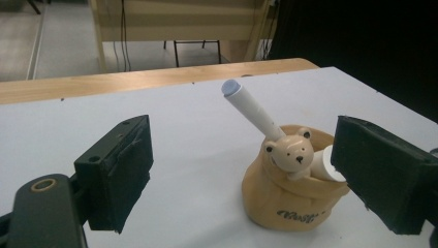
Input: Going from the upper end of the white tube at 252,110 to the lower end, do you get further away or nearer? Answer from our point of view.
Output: further away
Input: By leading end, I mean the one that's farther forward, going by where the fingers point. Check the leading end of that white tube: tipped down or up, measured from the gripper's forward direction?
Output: down
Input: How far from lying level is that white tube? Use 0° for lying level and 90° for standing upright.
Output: 43°
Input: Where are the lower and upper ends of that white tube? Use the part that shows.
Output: 280,139 and 225,82
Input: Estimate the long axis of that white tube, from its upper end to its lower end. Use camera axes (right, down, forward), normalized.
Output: [0.58, 0.45, 0.68]
